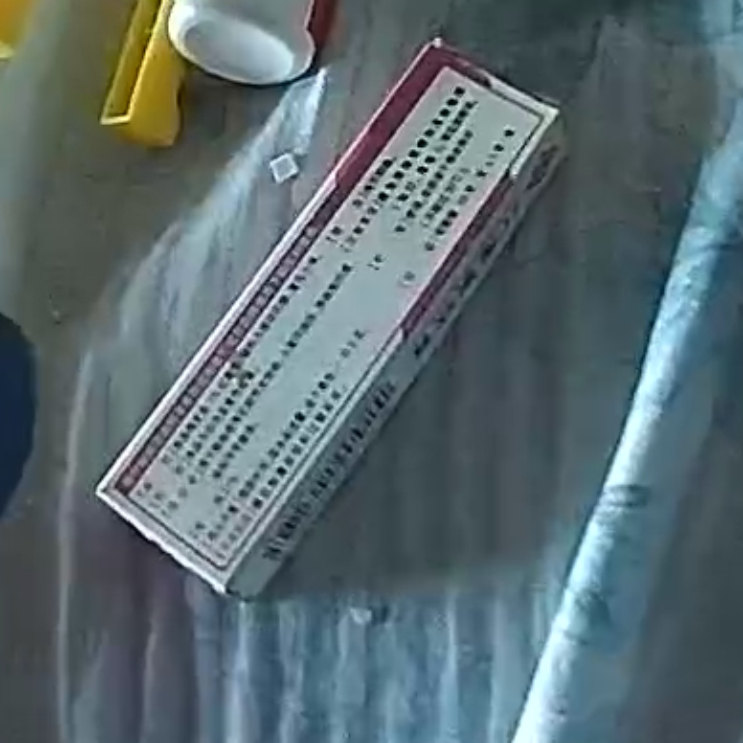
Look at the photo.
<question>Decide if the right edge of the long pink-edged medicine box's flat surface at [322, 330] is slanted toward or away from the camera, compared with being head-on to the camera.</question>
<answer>Toward the camera.</answer>
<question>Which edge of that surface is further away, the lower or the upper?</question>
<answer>The upper edge.</answer>
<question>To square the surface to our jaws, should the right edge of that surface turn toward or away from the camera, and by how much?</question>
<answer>Turn it 8 degrees away from the camera.</answer>
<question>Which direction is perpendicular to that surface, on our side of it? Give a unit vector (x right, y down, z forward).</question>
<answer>x=-0.18, y=-0.24, z=-0.95</answer>
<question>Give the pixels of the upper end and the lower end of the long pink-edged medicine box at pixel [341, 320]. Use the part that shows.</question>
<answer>[507, 75] and [172, 561]</answer>
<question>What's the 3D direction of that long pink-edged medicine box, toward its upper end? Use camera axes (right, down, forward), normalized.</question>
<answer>x=0.55, y=-0.83, z=0.10</answer>
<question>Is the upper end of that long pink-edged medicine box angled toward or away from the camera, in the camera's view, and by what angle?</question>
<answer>7 degrees away from the camera.</answer>
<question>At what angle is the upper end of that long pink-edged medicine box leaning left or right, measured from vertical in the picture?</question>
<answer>35 degrees right.</answer>
